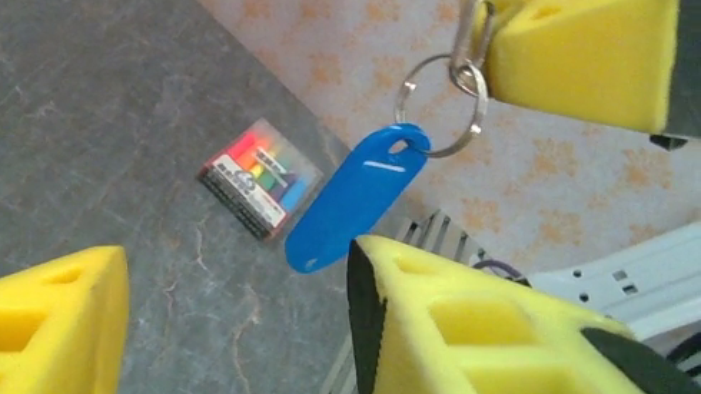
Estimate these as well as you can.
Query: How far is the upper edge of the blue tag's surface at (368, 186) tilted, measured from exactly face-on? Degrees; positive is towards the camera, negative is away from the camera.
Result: 30
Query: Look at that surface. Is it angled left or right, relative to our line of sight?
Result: Right
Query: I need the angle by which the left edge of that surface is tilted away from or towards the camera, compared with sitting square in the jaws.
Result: Towards the camera by 8°
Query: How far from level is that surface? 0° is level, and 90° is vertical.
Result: 71°
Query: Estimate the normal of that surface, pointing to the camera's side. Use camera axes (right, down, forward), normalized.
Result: (0.29, 0.49, -0.82)
